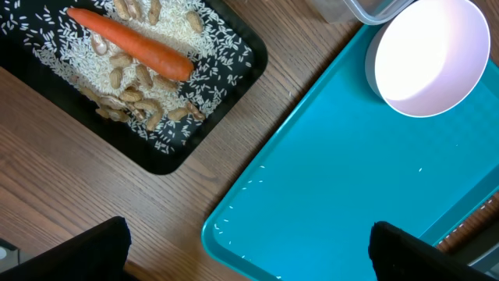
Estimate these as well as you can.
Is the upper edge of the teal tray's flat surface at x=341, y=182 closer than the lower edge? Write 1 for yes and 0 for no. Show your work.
Normal (right, down, forward): (0.06, 0.30, -0.95)
Result: 1
